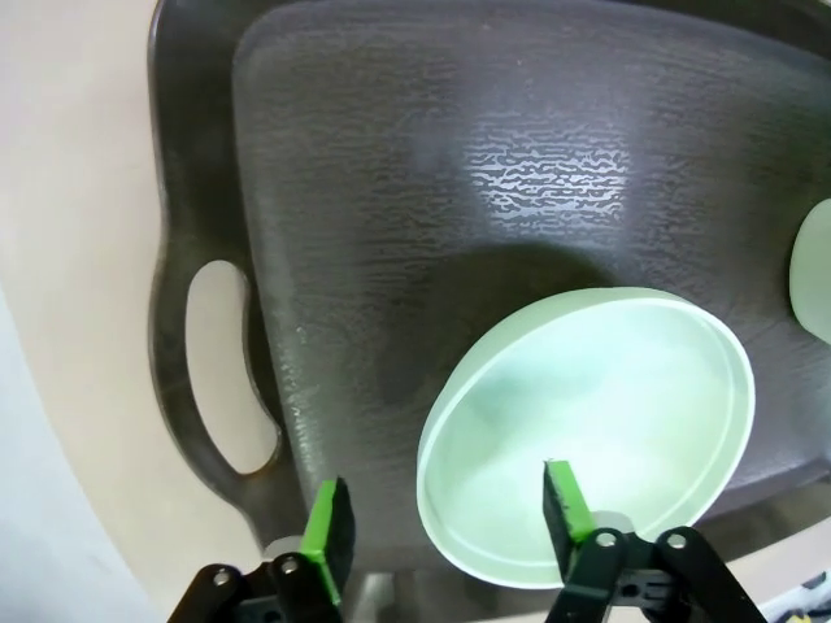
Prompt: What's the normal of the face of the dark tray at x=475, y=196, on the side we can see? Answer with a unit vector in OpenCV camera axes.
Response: x=0.02, y=0.35, z=-0.94

